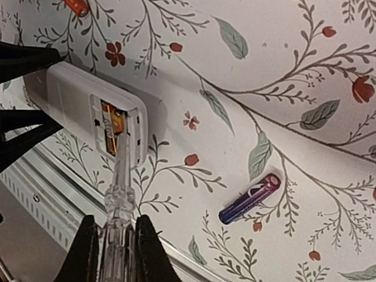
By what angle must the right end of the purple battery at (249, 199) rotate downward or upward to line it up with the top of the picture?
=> Turn it 37 deg downward
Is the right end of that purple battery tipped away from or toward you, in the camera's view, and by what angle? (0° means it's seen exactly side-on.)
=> 32 deg toward me
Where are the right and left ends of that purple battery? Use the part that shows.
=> (278, 177) and (220, 220)
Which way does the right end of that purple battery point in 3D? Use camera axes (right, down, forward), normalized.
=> x=0.57, y=-0.62, z=-0.54
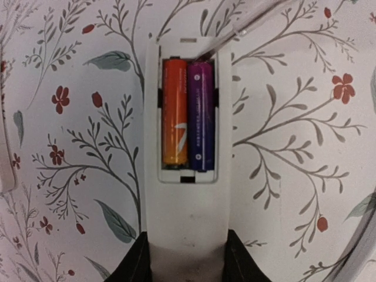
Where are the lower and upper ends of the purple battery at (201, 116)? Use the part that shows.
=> (201, 171) and (200, 62)
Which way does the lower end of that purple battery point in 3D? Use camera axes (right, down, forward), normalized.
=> x=0.01, y=1.00, z=0.05
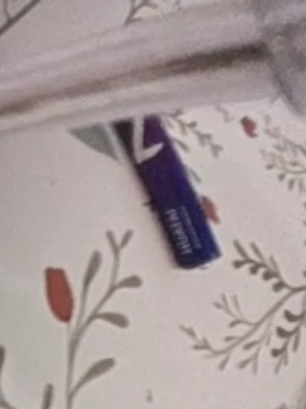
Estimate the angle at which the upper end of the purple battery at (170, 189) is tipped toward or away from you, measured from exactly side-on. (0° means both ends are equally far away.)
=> 1 deg away from me
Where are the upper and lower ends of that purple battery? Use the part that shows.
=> (133, 114) and (202, 265)
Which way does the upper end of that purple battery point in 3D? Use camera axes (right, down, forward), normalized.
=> x=-0.40, y=-0.92, z=0.00
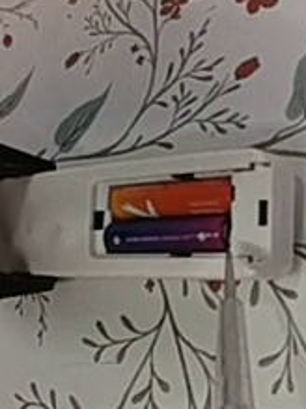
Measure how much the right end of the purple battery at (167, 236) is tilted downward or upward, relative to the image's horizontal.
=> 1 deg upward
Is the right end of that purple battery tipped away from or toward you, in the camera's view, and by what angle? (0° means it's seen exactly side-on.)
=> 35 deg toward me
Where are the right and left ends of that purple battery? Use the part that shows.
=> (229, 235) and (105, 238)
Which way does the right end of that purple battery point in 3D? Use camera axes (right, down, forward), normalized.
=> x=0.81, y=-0.05, z=-0.58
